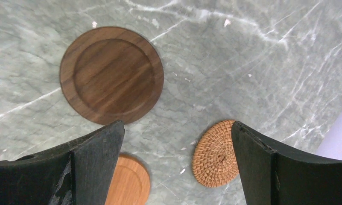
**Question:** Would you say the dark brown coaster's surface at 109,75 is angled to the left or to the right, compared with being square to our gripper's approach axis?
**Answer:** right

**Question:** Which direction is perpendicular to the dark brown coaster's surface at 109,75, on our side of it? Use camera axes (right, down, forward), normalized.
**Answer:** x=0.41, y=0.25, z=-0.88

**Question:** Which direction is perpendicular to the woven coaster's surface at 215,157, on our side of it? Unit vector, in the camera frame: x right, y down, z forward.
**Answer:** x=0.38, y=0.23, z=-0.90

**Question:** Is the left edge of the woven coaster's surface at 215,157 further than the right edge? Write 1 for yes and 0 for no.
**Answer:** 0

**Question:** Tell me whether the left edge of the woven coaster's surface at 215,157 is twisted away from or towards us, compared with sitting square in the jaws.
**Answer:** towards

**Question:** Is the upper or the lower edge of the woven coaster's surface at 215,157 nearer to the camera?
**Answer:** upper

